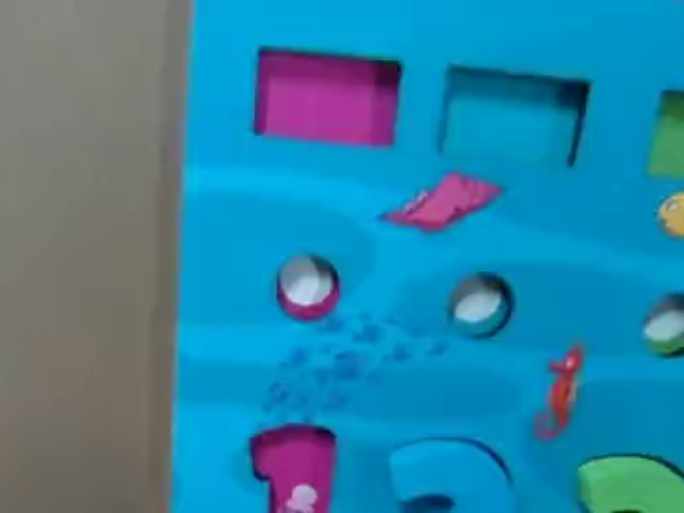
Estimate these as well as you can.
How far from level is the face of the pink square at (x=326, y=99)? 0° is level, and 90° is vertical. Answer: 2°.
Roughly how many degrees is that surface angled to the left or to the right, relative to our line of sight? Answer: 2° right.
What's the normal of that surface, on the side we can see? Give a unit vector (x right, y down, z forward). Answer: (0.06, 0.04, -1.00)
